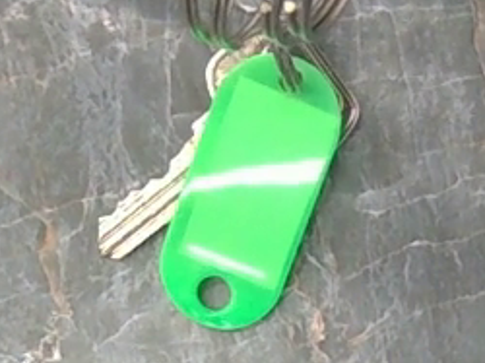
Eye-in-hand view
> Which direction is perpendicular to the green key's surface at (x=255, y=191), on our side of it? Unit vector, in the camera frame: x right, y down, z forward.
[-0.19, -0.08, -0.98]
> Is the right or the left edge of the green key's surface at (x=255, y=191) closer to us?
Right.
